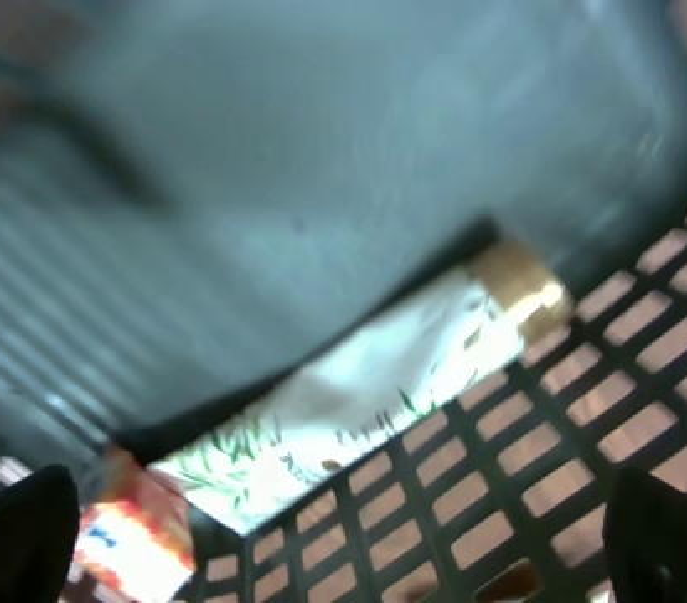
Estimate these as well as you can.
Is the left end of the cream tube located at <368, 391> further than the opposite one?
Yes.
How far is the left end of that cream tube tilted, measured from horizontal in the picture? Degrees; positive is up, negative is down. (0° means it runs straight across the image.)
-35
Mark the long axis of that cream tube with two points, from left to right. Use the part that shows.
<183, 519> and <547, 266>
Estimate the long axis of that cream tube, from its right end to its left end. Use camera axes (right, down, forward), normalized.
x=-0.79, y=0.59, z=0.16
